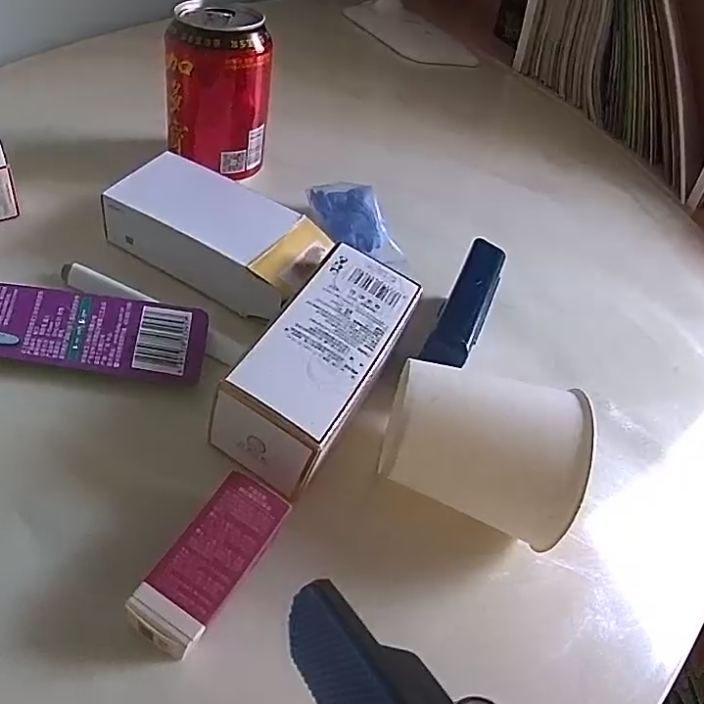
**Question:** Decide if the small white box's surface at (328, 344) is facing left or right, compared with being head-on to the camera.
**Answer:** Right.

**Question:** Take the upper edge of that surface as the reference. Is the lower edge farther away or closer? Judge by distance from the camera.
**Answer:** Closer.

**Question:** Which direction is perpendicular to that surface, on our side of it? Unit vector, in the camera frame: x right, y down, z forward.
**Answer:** [0.28, -0.62, -0.74]

